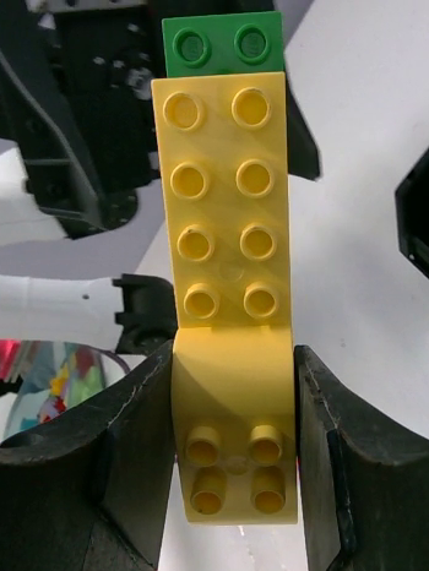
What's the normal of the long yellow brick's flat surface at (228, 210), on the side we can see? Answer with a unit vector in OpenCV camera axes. [-0.11, 0.28, -0.95]
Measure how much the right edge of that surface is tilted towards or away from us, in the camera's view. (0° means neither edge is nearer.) 5° towards.
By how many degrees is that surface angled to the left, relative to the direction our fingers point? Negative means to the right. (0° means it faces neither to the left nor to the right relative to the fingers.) 1
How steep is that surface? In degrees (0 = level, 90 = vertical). 59°.
